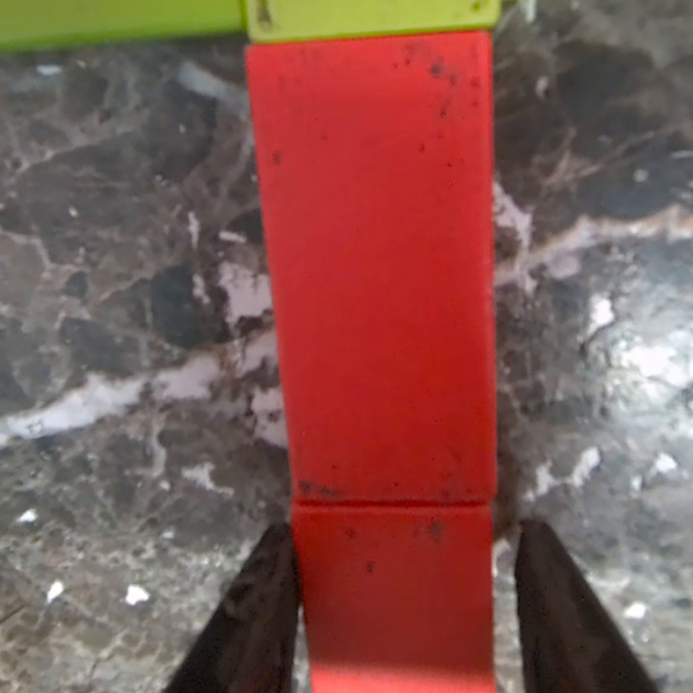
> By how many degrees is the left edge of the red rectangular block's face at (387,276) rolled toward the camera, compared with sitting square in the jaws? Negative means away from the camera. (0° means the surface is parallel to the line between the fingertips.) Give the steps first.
Normal (right, down, forward): [-0.16, 0.43, -0.89]
Line between the fingertips: [1.00, 0.01, -0.10]
Result: -4
